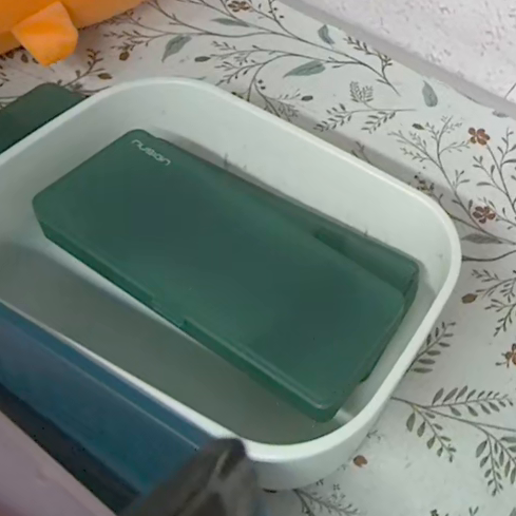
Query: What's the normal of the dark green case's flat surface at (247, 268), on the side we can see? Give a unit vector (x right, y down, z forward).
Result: (-0.13, -0.54, -0.83)
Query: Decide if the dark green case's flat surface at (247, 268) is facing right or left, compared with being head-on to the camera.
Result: left
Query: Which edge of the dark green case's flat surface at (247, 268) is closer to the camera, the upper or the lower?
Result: lower
